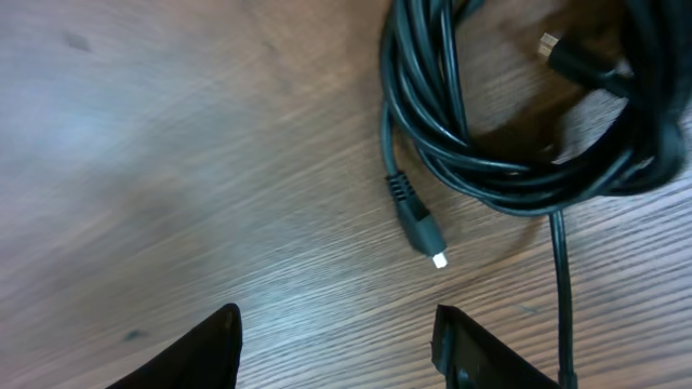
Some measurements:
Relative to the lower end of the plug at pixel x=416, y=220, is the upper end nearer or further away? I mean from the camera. nearer
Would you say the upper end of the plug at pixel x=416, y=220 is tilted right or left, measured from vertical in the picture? left
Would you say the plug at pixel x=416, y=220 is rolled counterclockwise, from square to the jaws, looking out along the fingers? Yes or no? yes
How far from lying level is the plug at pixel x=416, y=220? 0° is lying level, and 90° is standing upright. 14°
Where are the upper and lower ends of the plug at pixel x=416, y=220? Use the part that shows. x=392, y=174 and x=442, y=267
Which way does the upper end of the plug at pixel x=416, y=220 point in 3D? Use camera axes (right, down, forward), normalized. x=-0.48, y=-0.87, z=-0.08
